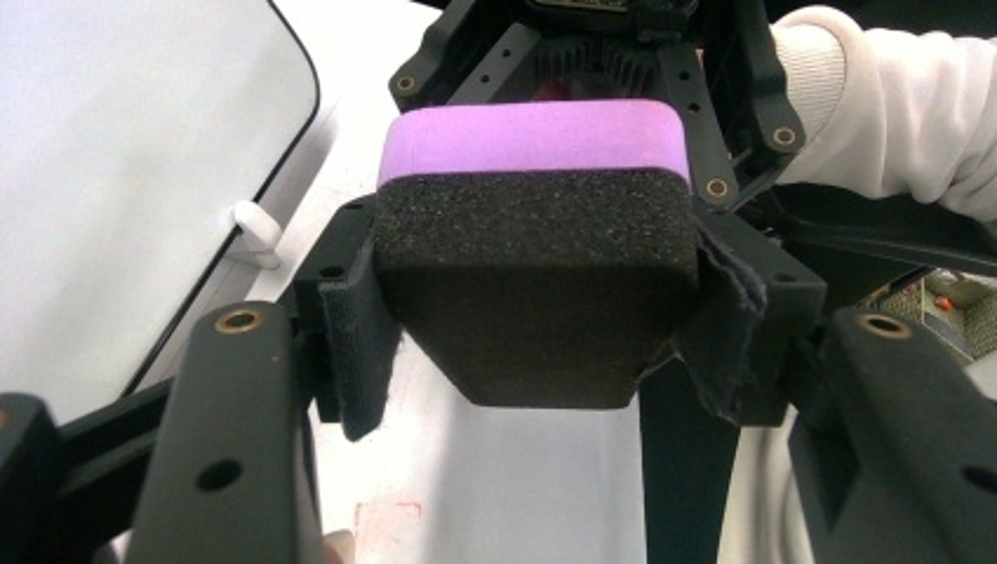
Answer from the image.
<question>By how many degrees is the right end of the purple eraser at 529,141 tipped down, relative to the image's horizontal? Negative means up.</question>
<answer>-4</answer>
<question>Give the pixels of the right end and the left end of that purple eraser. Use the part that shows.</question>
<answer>689,129 and 376,153</answer>
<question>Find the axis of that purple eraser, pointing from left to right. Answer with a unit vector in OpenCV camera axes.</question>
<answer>x=1.00, y=-0.08, z=0.00</answer>
